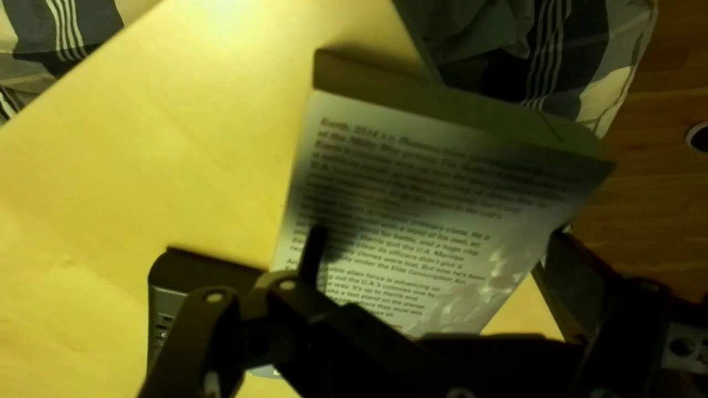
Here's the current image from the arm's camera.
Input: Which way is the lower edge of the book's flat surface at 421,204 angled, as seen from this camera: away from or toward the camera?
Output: away
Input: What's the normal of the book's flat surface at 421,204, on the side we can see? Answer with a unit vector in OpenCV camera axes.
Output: [-0.02, 0.61, -0.79]
